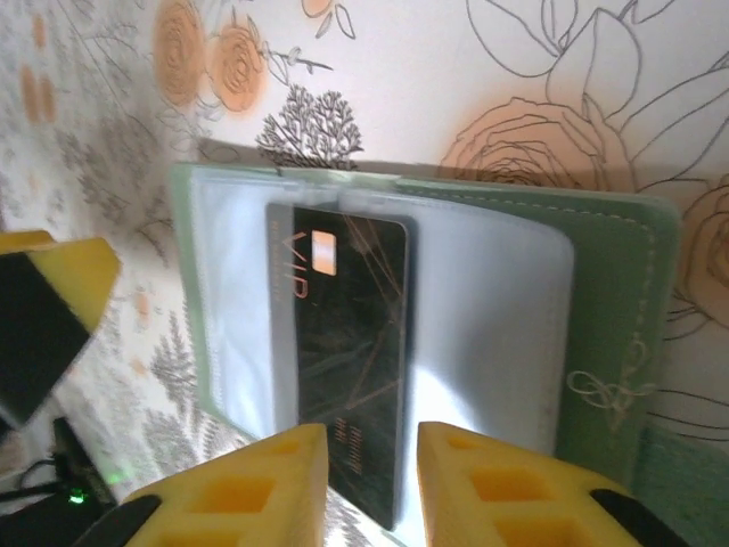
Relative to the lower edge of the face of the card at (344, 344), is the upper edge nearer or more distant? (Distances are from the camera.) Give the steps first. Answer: Normal (right, down, forward): [-0.68, 0.17, -0.71]
Result: Nearer.
